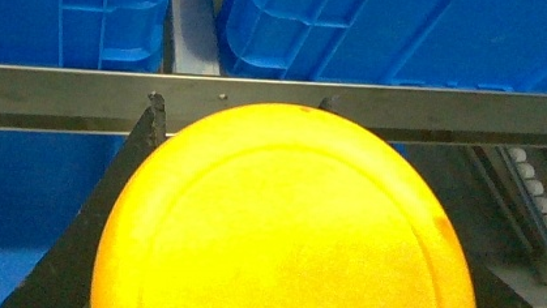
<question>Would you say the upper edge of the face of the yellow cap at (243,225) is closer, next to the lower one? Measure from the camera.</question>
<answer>No</answer>
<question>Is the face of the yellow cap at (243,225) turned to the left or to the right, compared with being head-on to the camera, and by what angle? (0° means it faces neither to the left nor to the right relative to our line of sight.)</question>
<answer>2° right</answer>
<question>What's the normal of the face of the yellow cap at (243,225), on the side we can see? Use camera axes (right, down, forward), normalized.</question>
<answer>[0.09, -0.29, -0.95]</answer>
